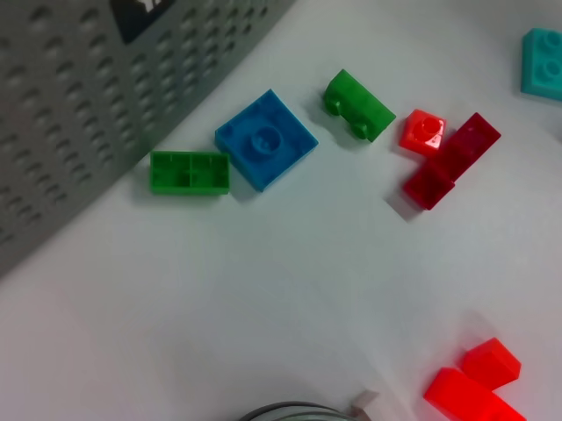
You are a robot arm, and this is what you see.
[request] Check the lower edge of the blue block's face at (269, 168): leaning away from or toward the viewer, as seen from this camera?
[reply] Toward the viewer
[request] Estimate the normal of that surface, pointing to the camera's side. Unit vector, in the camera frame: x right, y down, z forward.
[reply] (0.14, -0.24, -0.96)
